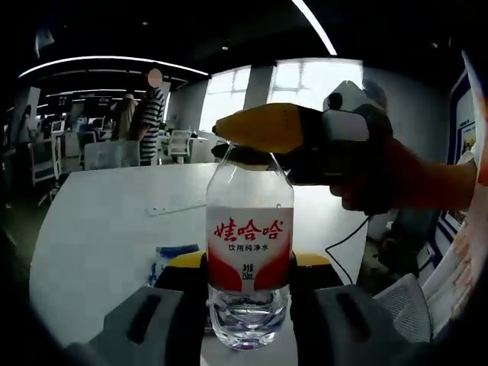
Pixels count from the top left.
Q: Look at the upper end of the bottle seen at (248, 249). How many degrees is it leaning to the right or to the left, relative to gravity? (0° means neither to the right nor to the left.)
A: left by 14 degrees
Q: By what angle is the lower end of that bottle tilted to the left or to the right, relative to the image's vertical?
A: left by 2 degrees
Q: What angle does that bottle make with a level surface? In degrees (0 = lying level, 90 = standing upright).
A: 60 degrees
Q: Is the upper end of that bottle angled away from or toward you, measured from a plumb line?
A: away
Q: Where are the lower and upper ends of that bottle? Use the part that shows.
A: (245, 349) and (251, 144)
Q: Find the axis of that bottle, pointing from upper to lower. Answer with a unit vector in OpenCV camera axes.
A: [-0.03, 0.98, -0.19]
